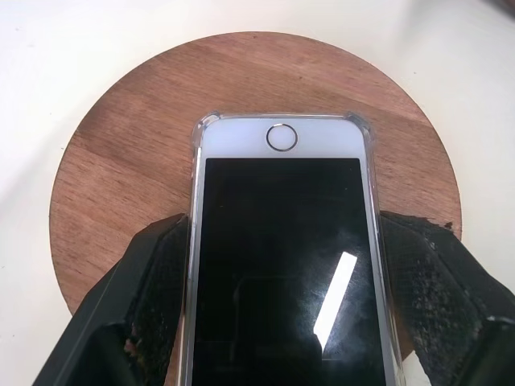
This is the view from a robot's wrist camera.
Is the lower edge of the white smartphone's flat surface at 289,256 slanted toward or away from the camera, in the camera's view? Toward
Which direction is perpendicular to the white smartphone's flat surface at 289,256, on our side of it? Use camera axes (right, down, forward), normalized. (-0.02, -0.40, -0.92)
